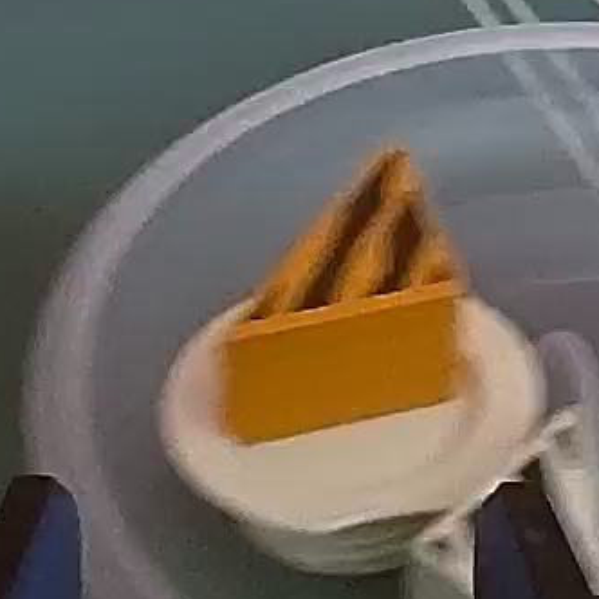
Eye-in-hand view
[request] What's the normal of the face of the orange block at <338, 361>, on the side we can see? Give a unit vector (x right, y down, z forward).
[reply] (0.22, 0.68, -0.70)
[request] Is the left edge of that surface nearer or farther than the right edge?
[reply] nearer
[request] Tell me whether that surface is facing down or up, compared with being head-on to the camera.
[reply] down
